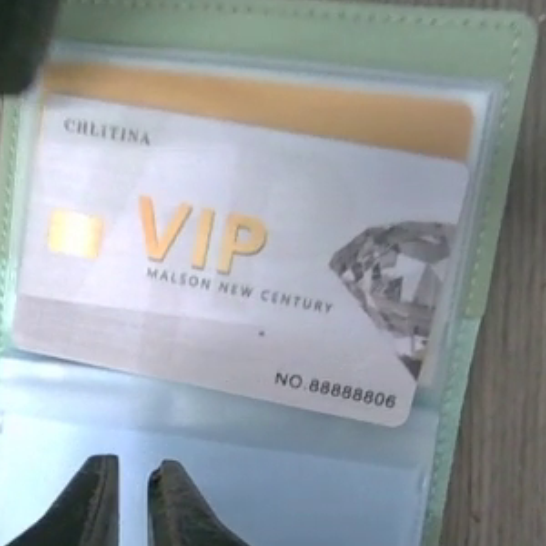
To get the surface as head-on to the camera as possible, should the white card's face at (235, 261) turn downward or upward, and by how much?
Turn it 1° up.
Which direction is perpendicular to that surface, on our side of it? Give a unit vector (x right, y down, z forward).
(0.02, 0.03, -1.00)
